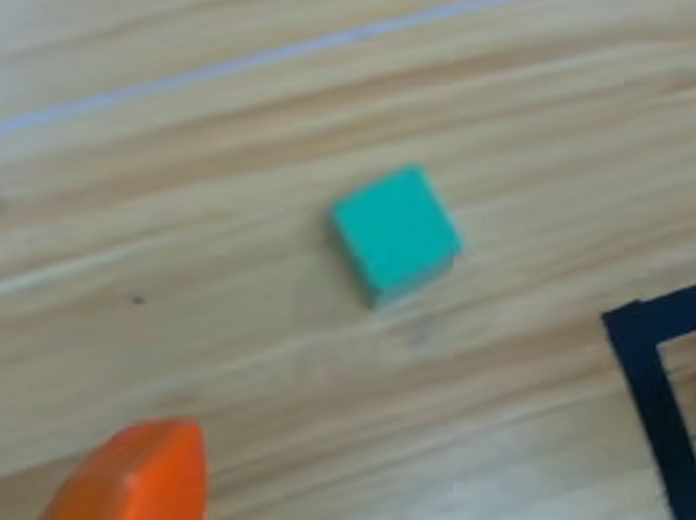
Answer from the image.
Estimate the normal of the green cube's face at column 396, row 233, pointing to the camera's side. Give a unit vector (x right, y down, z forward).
x=0.02, y=-0.25, z=-0.97
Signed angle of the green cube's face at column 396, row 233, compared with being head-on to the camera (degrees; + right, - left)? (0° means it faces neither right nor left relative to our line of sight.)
4
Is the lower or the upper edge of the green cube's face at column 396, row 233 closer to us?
The lower edge
